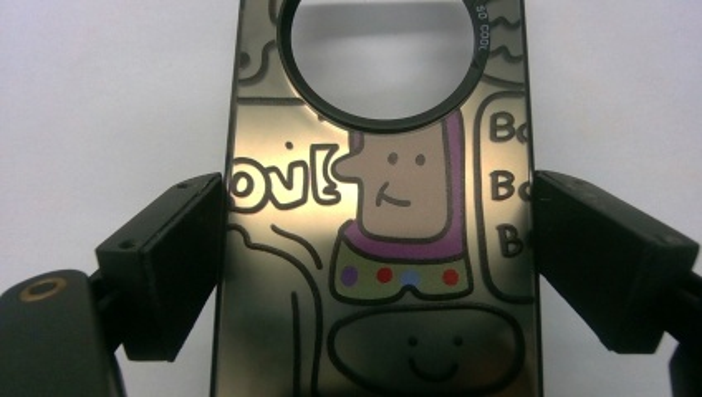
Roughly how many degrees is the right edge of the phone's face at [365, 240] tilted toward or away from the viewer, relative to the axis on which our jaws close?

toward by 1 degree

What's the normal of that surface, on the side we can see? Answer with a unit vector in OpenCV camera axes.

(-0.01, -0.15, -0.99)

